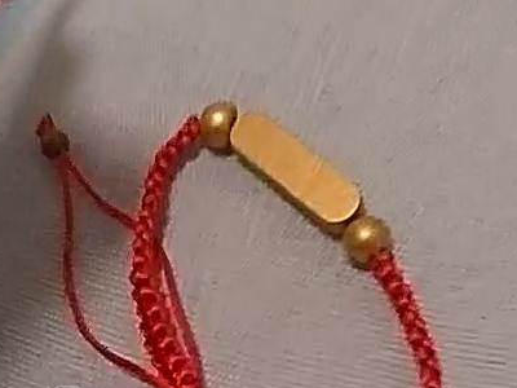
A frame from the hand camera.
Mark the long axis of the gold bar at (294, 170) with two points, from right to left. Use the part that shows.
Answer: (354, 219) and (234, 120)
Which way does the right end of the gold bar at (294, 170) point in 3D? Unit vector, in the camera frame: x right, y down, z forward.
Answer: (0.67, 0.58, -0.47)
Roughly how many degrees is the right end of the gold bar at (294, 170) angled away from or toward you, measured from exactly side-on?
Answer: Toward by 27°.
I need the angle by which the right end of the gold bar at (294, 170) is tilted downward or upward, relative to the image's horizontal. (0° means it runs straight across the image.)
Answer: Down by 39°.
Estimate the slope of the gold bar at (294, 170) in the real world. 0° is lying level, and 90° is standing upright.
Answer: 2°.
